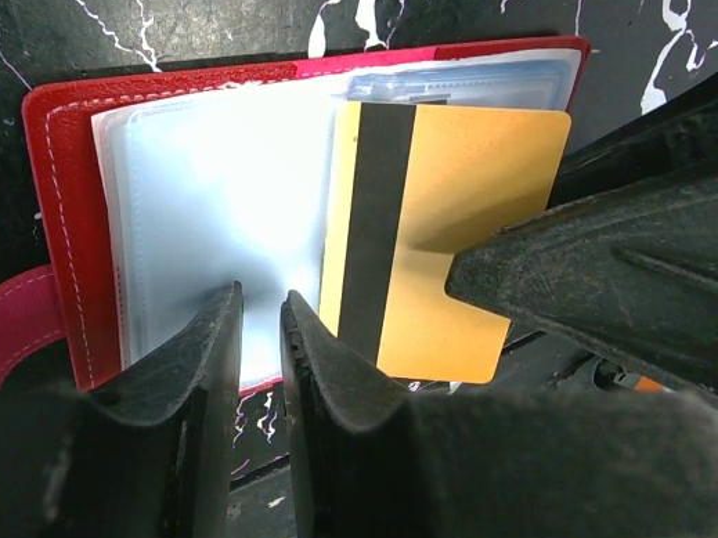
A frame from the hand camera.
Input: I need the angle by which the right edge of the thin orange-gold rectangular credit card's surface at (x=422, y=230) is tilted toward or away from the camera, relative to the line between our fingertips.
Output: 7 deg toward the camera
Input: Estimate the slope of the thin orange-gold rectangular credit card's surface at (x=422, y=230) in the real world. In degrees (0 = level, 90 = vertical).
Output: 35 deg
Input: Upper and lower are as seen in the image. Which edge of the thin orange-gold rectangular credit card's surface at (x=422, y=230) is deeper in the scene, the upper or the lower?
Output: the lower edge
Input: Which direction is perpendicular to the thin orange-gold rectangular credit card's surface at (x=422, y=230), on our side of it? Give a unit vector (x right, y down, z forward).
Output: (0.01, 0.51, -0.86)
